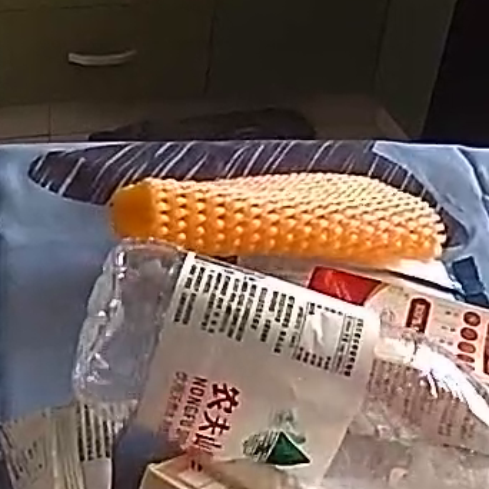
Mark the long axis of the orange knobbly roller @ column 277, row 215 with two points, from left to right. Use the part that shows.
column 110, row 211 and column 444, row 224
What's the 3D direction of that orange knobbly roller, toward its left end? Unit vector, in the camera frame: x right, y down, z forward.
[-0.92, -0.02, -0.39]
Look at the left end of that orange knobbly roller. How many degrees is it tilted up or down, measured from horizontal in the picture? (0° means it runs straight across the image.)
up by 2 degrees
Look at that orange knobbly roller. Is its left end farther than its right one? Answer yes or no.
no
